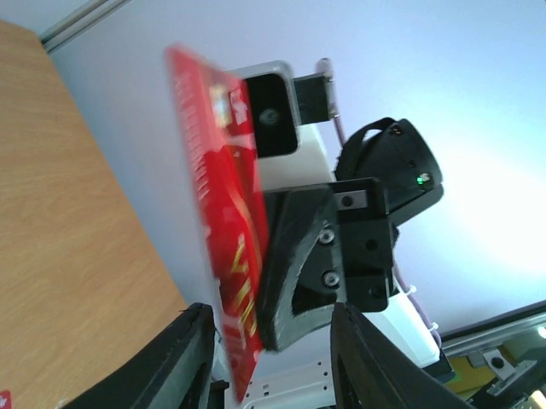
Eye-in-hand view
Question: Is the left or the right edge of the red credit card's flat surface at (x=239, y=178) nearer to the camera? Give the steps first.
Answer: Normal (right, down, forward): x=0.97, y=-0.10, z=-0.22
Result: Left.

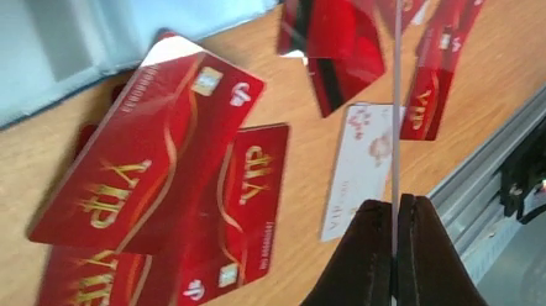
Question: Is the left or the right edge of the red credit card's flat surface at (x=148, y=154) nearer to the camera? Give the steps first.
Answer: Normal (right, down, forward): x=0.55, y=0.47, z=-0.69
Result: Left.

